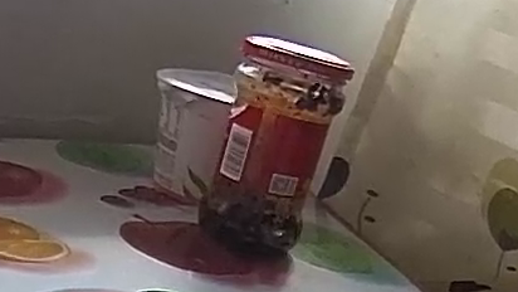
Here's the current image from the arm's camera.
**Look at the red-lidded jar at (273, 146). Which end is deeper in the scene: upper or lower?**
lower

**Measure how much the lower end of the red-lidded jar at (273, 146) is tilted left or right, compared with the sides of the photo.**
left by 16°

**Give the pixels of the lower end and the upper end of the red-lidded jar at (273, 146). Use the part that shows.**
(244, 250) and (302, 44)

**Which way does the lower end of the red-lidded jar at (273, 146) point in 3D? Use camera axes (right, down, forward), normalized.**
(-0.25, 0.95, 0.20)

